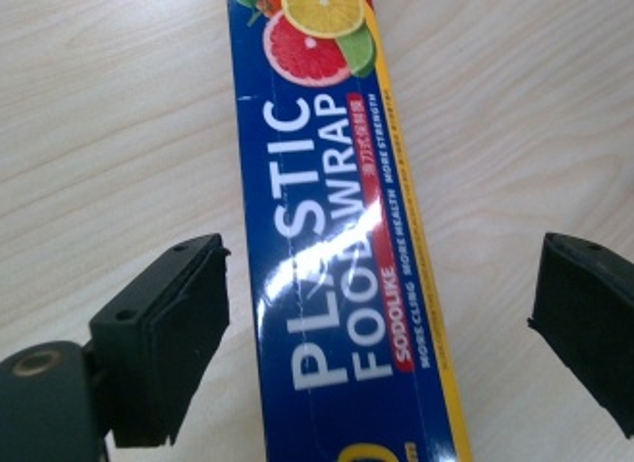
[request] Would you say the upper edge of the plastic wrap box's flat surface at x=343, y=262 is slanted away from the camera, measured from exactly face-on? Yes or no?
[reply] yes
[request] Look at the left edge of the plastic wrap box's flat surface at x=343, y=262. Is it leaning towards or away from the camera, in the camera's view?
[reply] towards the camera
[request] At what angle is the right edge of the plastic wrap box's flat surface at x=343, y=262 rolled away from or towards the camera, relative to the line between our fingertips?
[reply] 9° away from the camera
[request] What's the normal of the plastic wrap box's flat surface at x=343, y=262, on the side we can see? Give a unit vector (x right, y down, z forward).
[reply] (0.10, -0.31, -0.95)
